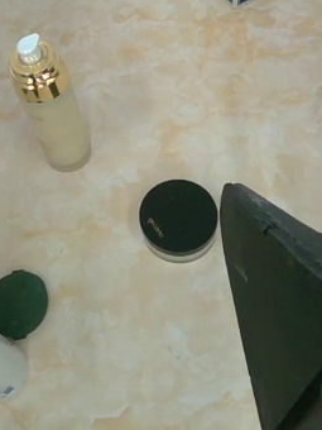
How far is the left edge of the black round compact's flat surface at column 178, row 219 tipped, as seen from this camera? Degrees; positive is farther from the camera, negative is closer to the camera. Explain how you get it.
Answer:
Normal (right, down, forward): x=-0.05, y=-0.36, z=-0.93
Result: 1
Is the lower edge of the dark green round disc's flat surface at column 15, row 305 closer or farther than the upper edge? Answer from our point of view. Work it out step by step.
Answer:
Normal (right, down, forward): x=-0.05, y=-0.36, z=-0.93
Result: closer
